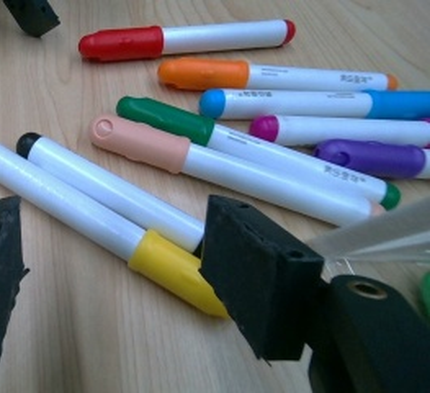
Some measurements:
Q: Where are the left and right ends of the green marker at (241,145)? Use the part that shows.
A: (118,101) and (399,201)
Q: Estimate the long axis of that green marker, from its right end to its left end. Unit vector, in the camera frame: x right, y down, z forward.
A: (-0.91, -0.37, -0.19)
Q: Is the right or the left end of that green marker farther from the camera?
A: Right
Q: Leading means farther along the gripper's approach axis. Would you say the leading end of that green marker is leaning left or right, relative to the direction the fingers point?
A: Left
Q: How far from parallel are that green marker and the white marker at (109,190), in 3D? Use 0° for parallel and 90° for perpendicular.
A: 9°
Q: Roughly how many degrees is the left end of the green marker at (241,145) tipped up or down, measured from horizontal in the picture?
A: 20° up
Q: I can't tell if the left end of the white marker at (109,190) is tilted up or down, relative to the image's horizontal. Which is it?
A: Up
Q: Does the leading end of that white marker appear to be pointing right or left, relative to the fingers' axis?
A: Left
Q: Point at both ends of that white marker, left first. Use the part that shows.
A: (18,140) and (202,241)
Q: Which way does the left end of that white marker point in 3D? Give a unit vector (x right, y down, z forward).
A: (-0.87, -0.48, -0.09)
